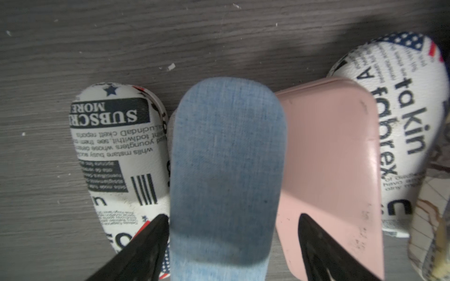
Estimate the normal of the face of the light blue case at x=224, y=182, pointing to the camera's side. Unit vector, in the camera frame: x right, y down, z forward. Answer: x=-0.08, y=0.17, z=-0.98
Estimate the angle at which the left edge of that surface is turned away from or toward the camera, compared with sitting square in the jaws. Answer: away by 3°
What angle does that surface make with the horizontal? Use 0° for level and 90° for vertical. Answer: 10°
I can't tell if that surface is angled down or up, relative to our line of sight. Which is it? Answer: down
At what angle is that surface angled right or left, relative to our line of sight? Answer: left by 5°
